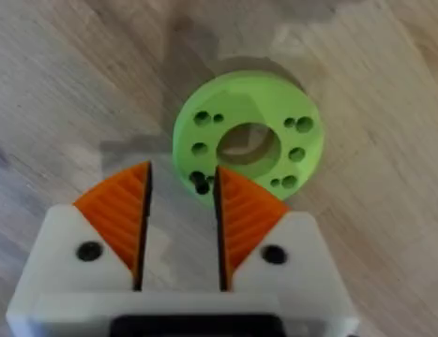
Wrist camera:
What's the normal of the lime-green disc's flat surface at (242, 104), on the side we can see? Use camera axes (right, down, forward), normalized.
(0.11, 0.47, -0.87)
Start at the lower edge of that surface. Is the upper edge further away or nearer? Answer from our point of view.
nearer
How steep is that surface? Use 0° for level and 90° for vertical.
1°
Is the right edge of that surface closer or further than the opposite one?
further
